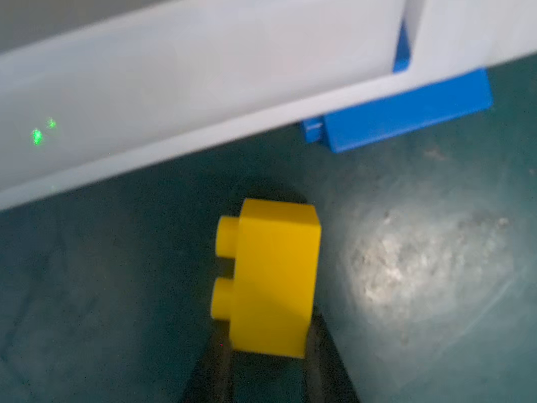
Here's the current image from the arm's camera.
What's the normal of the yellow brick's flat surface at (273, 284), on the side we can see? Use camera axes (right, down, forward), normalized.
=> [-0.01, 0.24, -0.97]
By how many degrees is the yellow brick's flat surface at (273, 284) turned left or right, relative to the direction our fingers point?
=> 1° left.
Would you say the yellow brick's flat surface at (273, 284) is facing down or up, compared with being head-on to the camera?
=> Down.
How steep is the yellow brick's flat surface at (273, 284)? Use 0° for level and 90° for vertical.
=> 3°.
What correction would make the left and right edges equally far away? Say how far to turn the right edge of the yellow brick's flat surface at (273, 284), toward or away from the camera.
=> 0°.
